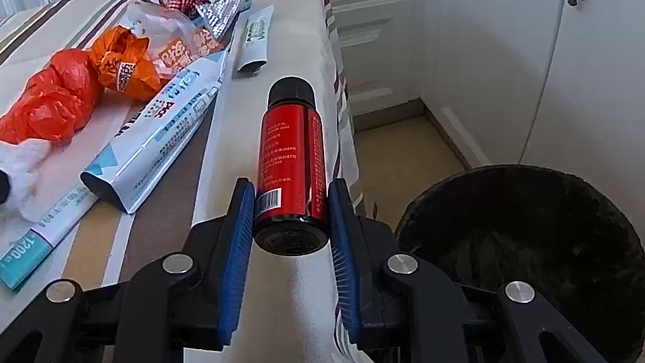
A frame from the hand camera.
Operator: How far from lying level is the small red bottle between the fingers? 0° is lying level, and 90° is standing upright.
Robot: 5 deg.
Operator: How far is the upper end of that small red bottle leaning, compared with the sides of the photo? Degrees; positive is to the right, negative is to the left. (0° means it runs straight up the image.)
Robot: -3
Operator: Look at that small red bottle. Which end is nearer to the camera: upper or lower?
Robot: Lower.
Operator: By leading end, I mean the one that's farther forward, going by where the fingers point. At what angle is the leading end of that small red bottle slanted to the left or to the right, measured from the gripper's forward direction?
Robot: Left by 2 deg.
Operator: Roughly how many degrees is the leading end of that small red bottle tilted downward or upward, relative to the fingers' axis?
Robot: Up by 25 deg.
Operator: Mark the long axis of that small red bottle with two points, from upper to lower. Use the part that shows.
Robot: [289, 77] and [297, 256]
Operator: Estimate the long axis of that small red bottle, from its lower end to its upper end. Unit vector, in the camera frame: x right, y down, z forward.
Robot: (-0.09, -0.80, 0.60)
